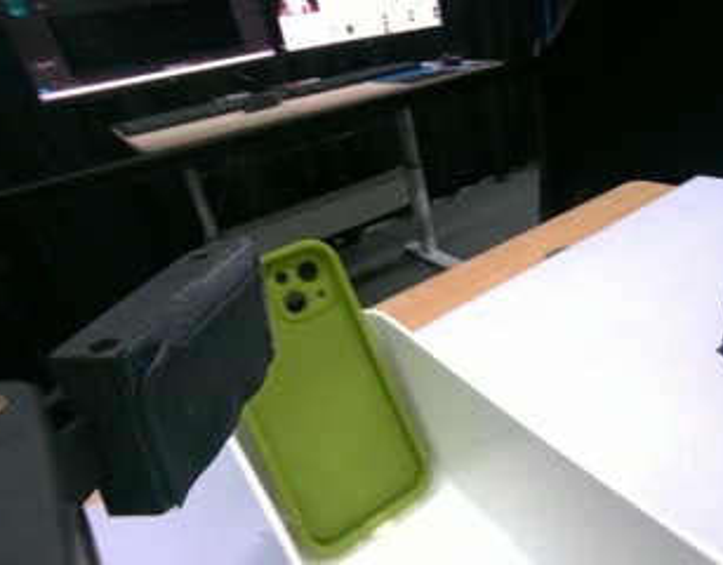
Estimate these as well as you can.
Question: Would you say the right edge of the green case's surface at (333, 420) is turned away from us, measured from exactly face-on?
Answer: Yes

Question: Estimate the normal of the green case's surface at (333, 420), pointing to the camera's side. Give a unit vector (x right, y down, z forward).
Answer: x=0.28, y=-0.15, z=-0.95

